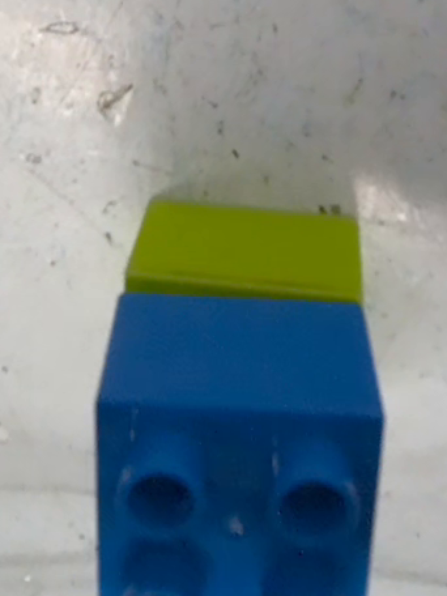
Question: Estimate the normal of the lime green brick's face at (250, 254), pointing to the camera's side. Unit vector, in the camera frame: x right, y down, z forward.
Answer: [0.07, -0.81, -0.58]

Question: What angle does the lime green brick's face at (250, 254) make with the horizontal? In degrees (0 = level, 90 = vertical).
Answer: 89 degrees

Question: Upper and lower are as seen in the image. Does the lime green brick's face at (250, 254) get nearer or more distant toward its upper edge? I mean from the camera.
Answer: More distant

